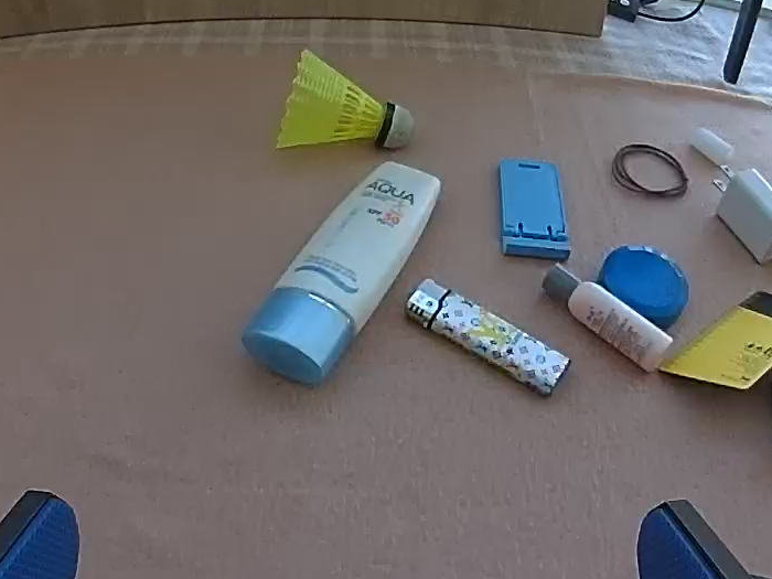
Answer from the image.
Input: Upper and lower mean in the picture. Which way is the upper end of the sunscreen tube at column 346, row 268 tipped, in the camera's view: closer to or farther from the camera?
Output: farther
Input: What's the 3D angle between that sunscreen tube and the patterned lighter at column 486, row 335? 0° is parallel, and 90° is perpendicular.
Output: 82 deg
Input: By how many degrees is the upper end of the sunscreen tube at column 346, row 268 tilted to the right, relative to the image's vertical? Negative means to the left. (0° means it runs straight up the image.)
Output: 36
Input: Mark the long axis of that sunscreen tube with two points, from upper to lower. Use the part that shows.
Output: column 422, row 166 and column 271, row 371
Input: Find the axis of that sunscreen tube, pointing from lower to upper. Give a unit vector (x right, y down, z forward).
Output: x=0.44, y=-0.66, z=0.61
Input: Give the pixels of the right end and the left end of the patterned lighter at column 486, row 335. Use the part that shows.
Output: column 561, row 377 and column 411, row 293
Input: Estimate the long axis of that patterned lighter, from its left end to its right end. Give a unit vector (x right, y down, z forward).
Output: x=0.82, y=0.46, z=-0.33
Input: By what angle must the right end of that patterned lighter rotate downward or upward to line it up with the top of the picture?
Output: turn it 29 deg up
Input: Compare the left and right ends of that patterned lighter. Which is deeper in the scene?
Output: left
